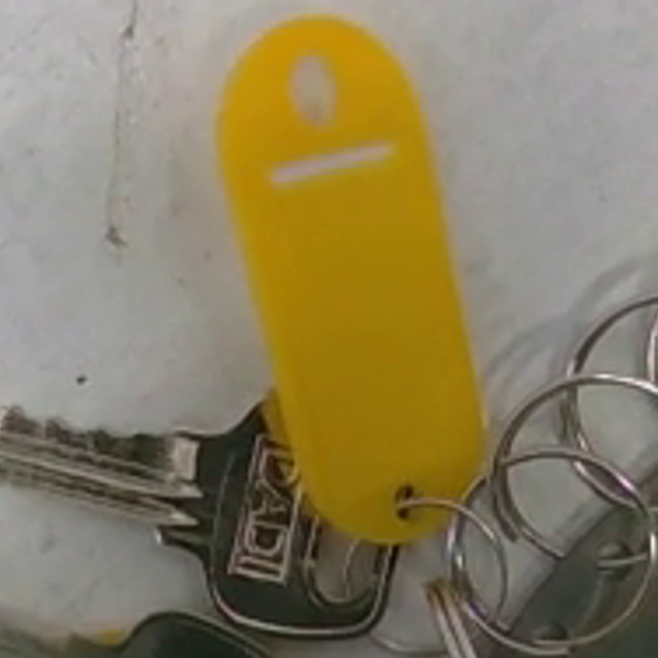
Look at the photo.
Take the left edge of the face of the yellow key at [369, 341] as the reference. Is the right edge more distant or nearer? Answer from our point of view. more distant
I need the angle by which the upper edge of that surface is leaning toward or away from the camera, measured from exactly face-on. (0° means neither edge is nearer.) toward by 2°
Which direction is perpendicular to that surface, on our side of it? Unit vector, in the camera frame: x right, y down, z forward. [0.29, 0.03, -0.96]
